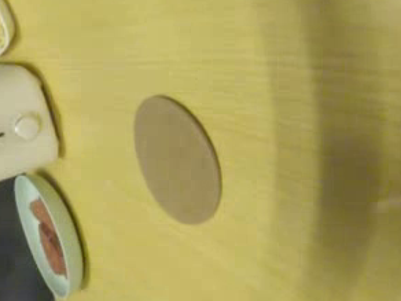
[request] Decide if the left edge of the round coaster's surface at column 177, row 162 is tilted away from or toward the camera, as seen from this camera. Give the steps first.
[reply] Normal (right, down, forward): x=-0.76, y=0.31, z=-0.57
Result: away
